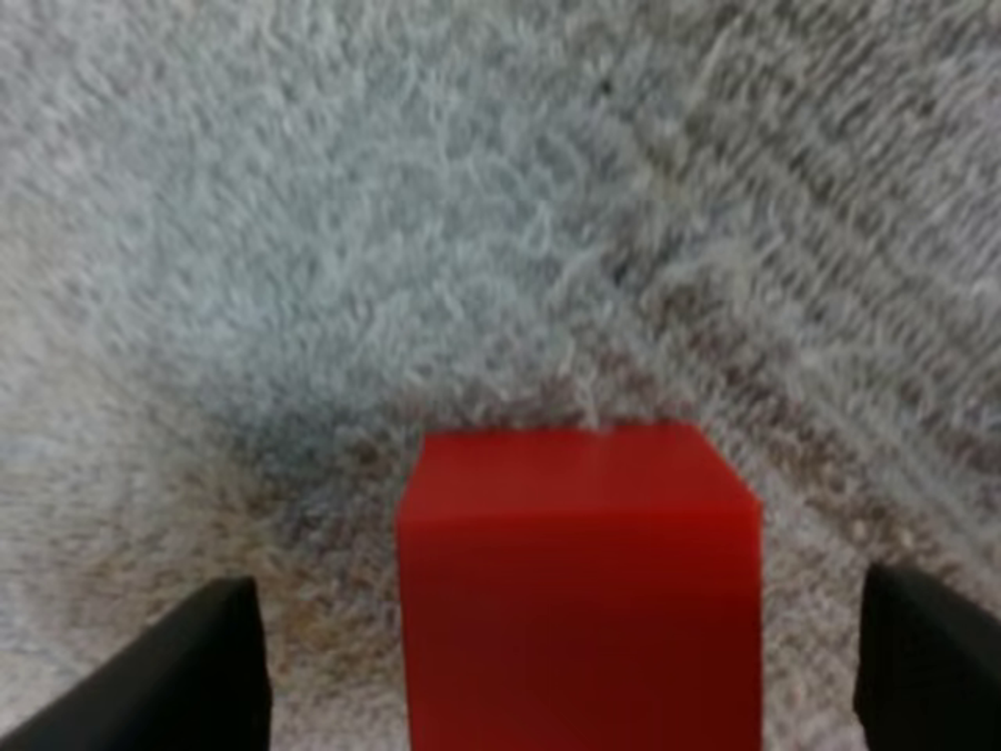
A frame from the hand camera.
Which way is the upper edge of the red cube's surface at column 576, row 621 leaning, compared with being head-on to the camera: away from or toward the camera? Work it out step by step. Normal (right, down, forward): x=0.01, y=0.17, z=-0.99
Result: toward
